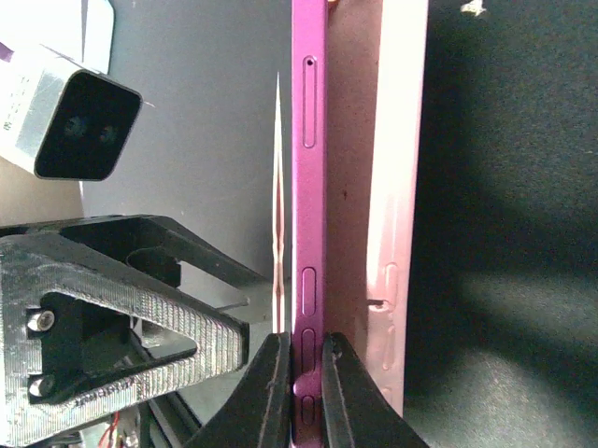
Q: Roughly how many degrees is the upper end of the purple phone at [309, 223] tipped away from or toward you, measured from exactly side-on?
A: toward by 5 degrees
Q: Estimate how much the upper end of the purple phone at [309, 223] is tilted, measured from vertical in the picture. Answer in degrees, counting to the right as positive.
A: 1
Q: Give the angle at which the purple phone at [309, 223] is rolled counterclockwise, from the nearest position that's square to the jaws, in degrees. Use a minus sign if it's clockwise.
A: -1
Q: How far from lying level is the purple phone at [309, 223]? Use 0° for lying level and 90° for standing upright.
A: 0 degrees
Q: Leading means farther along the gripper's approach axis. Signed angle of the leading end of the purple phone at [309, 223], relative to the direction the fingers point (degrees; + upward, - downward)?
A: 68
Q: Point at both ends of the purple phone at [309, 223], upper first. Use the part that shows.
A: [312, 0] and [305, 446]
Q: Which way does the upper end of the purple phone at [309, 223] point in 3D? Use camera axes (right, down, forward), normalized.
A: [0.01, -1.00, -0.07]
